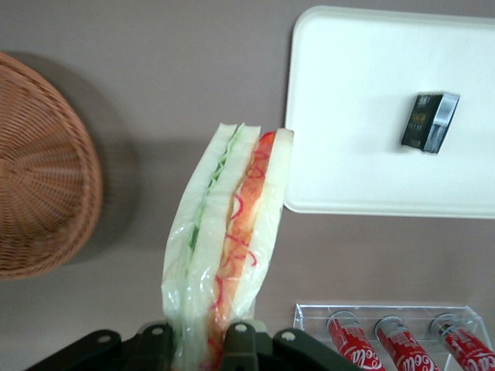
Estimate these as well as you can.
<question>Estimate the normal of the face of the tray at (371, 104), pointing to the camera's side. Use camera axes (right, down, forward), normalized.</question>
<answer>(0.04, 0.28, -0.96)</answer>
